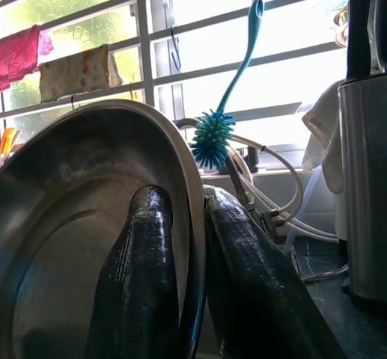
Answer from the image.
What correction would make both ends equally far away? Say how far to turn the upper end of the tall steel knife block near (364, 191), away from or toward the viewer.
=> turn it away from the viewer by 6°
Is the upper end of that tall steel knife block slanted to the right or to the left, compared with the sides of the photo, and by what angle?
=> left by 2°
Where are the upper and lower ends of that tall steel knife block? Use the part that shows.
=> (361, 78) and (368, 309)
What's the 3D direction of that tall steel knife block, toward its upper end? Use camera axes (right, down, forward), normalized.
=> [-0.05, -1.00, -0.05]
